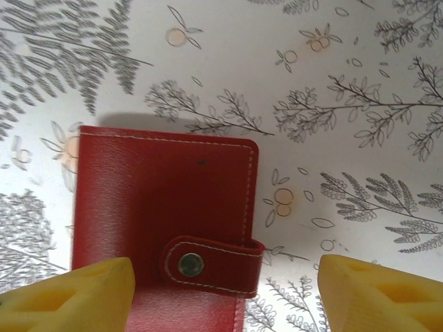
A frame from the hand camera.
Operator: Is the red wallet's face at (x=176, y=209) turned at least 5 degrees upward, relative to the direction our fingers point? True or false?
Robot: True.
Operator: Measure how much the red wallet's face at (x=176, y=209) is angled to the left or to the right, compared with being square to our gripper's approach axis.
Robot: Left by 1 degree.
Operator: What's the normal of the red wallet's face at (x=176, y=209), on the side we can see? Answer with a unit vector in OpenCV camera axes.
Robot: (-0.02, 0.02, -1.00)
